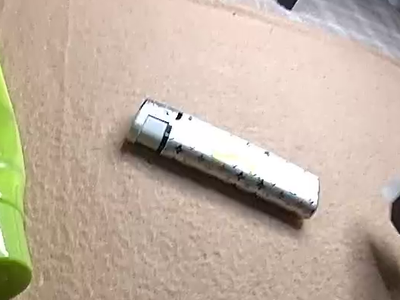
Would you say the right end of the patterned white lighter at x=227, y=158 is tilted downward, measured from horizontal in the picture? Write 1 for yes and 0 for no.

1

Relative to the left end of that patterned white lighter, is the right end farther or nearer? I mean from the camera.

farther

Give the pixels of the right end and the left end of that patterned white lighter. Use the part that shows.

x=319, y=205 and x=133, y=116

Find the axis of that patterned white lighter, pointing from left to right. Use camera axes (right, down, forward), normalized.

[0.90, 0.42, 0.09]

